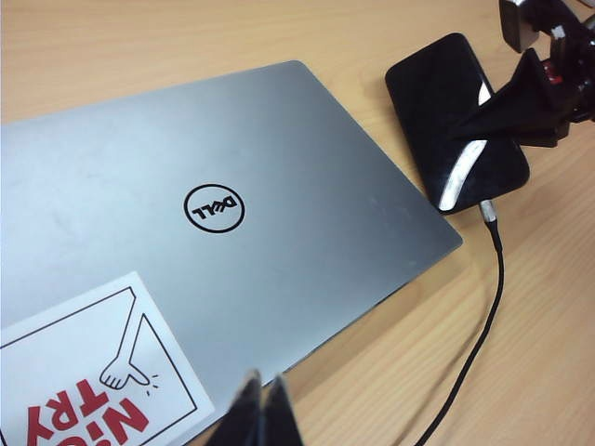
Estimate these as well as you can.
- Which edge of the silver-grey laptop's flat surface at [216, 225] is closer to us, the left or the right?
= Left.
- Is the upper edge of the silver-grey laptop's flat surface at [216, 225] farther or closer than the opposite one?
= Farther.
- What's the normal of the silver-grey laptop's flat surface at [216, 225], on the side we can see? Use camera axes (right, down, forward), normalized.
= [0.28, -0.54, -0.80]
